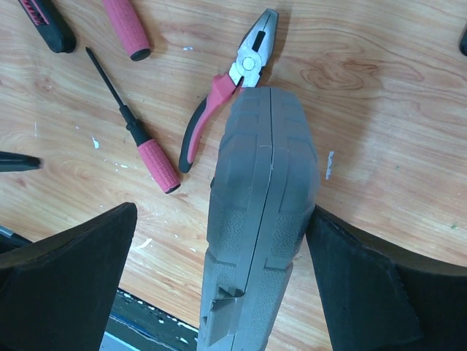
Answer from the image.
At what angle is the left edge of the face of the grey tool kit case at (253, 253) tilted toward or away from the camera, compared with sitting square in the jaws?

1° away

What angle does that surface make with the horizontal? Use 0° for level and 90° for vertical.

19°

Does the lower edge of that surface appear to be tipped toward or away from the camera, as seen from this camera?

away

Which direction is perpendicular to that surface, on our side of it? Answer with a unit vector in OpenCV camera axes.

x=-0.01, y=0.40, z=-0.92

